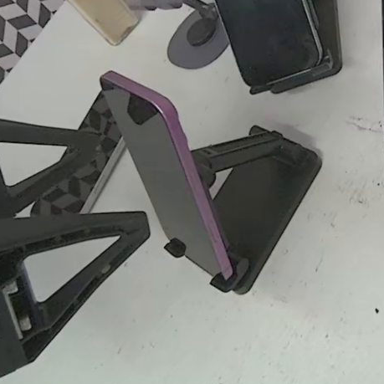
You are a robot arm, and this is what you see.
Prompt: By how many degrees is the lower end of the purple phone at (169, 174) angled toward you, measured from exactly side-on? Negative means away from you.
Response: -32

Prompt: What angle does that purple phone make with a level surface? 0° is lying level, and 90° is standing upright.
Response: 68°

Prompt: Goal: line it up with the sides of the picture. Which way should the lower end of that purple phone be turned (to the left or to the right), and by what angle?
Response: turn it to the left by 25°

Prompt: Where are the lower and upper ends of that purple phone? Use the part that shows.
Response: (221, 283) and (118, 67)

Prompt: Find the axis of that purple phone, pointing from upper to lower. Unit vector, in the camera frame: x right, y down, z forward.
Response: (0.37, 0.75, 0.54)

